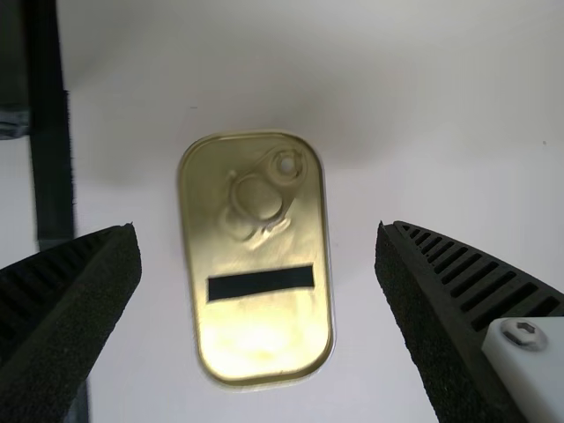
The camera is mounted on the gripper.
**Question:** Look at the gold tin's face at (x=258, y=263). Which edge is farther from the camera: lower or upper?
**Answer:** Lower.

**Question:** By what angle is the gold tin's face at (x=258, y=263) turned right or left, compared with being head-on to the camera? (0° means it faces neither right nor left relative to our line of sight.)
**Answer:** Right by 5 deg.

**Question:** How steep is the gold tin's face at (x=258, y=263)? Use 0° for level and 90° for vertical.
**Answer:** 1 deg.

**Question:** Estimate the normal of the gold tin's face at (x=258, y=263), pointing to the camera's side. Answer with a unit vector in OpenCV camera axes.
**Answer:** [0.15, 0.07, -0.99]

